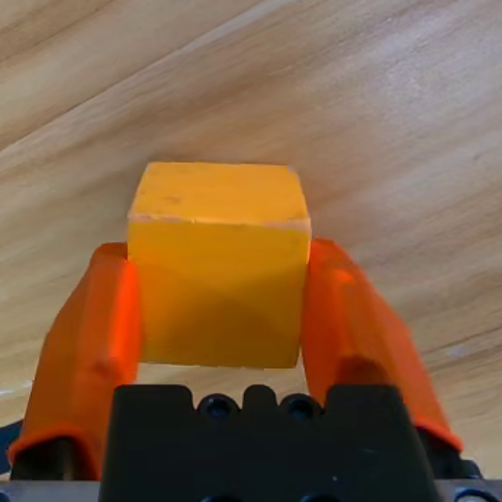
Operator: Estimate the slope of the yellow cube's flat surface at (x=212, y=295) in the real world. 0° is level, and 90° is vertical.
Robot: 5 degrees.
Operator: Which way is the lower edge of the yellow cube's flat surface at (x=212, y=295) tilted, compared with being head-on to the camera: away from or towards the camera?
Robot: Away from the camera.
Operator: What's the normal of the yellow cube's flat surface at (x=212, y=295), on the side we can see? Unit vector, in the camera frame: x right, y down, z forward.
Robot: [0.03, 0.45, -0.89]
